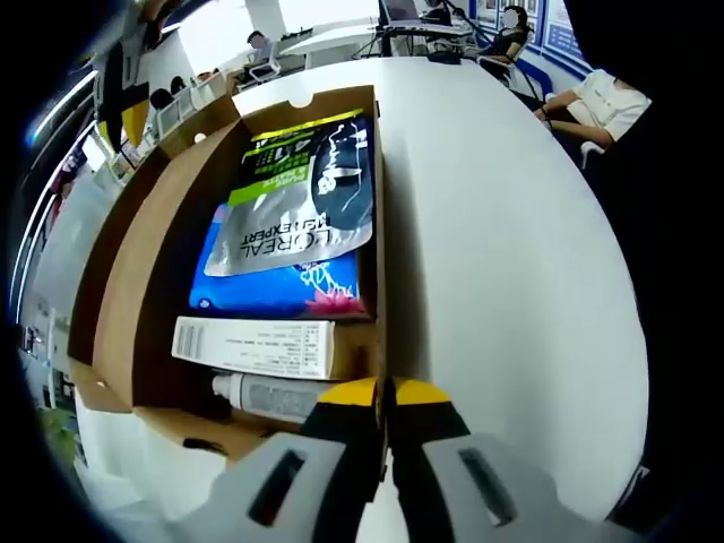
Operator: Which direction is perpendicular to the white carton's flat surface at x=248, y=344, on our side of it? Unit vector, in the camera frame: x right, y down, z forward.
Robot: [-0.14, -0.51, -0.85]
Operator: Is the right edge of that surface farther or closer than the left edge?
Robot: Closer
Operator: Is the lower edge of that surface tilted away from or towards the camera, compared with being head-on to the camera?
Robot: Towards the camera
